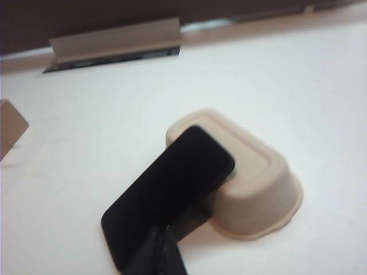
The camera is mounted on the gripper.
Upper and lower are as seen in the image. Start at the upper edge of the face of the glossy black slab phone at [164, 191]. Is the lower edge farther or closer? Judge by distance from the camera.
Closer.
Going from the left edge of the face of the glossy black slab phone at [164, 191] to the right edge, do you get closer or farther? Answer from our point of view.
Closer.
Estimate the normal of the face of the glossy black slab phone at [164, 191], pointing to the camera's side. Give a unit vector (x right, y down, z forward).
x=-0.51, y=-0.46, z=-0.73
